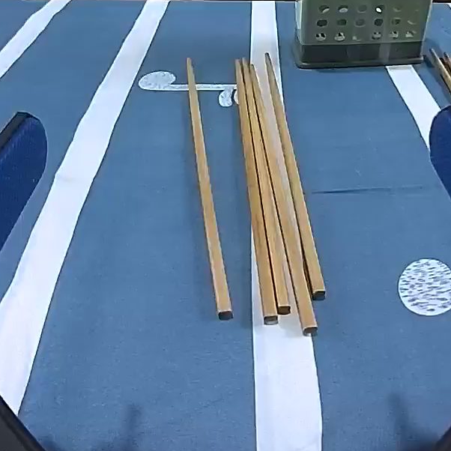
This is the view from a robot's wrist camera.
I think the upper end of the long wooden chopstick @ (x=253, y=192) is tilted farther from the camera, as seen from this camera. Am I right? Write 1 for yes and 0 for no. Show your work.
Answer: Ends: upper (x=236, y=59); lower (x=271, y=323)
Axis, lower to upper (right, down, forward): x=-0.04, y=-0.76, z=0.65
Result: 1
